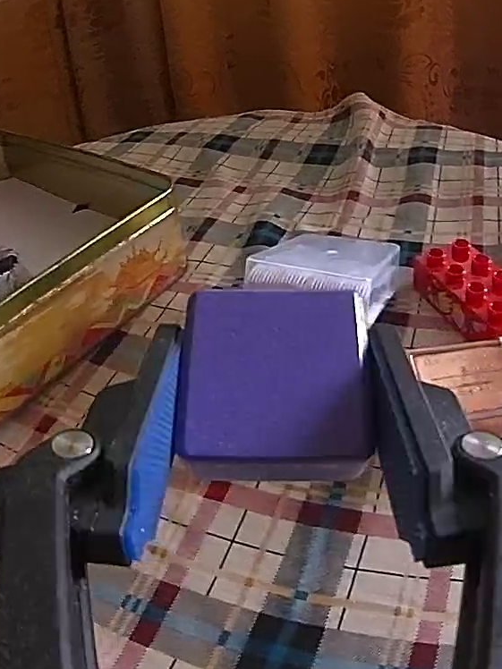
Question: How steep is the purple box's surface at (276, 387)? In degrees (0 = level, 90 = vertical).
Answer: 23°.

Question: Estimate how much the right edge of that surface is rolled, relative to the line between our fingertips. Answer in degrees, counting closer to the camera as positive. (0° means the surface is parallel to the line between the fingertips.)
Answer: 1

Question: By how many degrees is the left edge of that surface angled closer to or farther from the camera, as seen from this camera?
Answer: 0°.

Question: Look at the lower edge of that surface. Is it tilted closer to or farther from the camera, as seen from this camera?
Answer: Closer.

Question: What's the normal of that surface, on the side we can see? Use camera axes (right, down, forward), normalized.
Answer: (-0.04, -0.43, -0.90)

